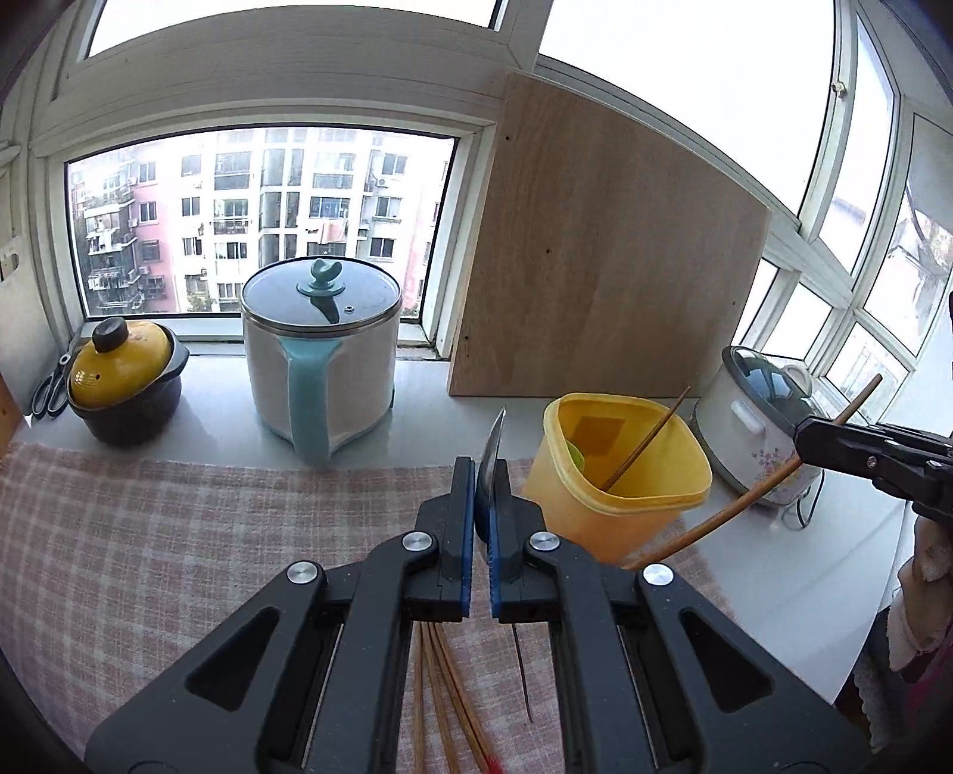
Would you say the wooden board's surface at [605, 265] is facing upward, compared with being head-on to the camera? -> No
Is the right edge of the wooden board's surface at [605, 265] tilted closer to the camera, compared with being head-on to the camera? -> No
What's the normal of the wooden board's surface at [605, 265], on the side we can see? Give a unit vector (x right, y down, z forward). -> x=0.26, y=0.52, z=-0.81
